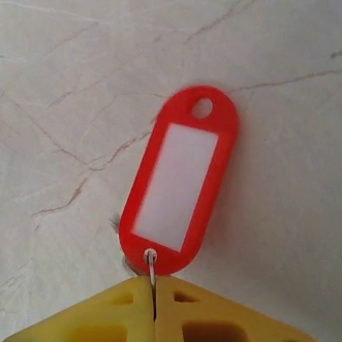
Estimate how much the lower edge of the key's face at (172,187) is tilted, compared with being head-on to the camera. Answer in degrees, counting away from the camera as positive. 0
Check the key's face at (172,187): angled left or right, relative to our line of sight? Left
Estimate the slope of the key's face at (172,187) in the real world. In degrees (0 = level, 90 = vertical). 10°
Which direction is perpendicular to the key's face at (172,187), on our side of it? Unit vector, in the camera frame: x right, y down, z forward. x=-0.37, y=-0.03, z=-0.93
